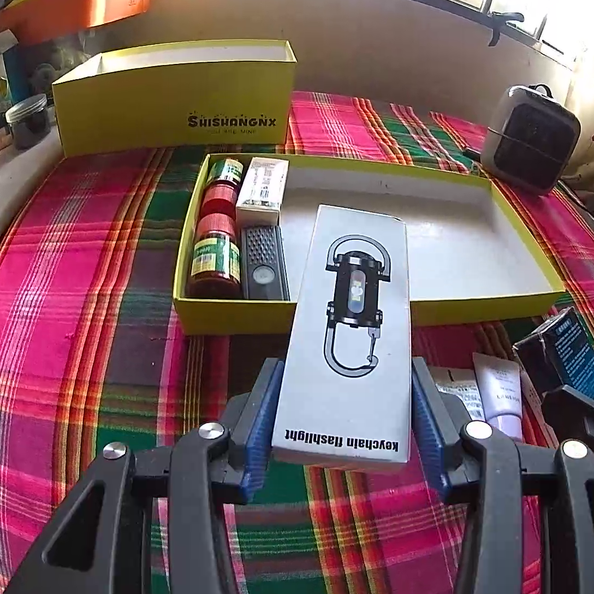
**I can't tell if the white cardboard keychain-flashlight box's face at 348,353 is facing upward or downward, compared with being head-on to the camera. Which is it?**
up

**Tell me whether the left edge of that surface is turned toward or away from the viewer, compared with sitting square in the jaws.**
toward

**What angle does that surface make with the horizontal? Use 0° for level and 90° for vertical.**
5°

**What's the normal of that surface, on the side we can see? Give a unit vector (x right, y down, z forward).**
x=0.05, y=-0.54, z=-0.84

